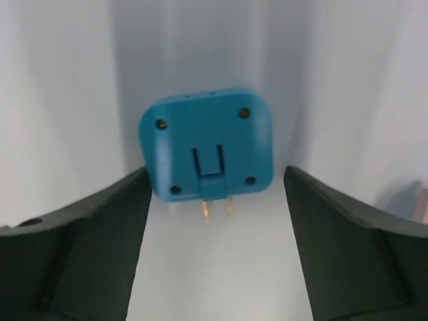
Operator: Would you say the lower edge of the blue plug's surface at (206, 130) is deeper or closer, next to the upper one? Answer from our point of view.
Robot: Deeper.
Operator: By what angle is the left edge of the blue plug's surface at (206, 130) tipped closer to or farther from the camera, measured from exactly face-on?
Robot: 3° farther from the camera.
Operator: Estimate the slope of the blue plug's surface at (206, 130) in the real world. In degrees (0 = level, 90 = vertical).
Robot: 1°.
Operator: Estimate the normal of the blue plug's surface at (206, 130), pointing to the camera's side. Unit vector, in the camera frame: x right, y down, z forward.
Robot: (-0.02, 0.32, -0.95)
